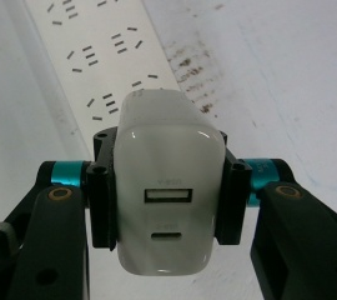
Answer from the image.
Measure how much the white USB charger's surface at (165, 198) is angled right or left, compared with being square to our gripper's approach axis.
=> 0 degrees
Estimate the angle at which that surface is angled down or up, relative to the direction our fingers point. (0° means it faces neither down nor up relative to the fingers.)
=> 2 degrees down
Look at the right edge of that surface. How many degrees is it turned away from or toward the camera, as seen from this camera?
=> 7 degrees away
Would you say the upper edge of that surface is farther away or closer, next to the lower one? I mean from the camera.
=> closer
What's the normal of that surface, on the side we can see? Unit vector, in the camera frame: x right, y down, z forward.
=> (0.13, 0.34, -0.93)
